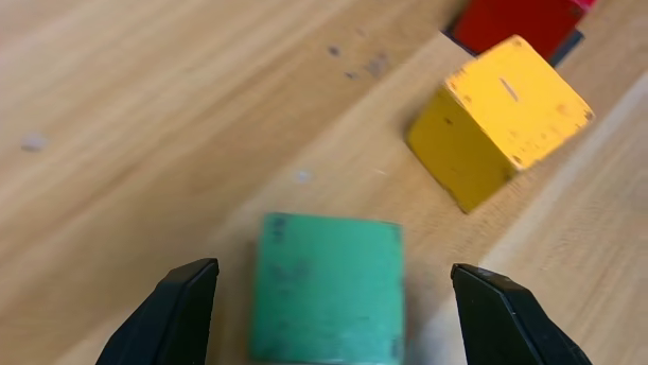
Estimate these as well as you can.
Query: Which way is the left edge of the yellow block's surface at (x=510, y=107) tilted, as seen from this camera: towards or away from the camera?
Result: Towards
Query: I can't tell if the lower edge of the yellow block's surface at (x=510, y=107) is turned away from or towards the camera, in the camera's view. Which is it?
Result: Towards
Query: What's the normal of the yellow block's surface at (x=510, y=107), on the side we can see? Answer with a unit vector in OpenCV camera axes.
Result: (0.13, -0.44, -0.89)
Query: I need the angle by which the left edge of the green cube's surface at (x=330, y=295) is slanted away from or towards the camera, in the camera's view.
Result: 7 deg towards
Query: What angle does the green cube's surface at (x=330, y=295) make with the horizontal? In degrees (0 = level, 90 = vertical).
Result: 2 deg
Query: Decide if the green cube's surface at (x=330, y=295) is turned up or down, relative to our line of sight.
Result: Up
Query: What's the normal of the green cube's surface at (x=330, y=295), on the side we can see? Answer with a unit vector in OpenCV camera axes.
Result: (0.10, -0.45, -0.89)
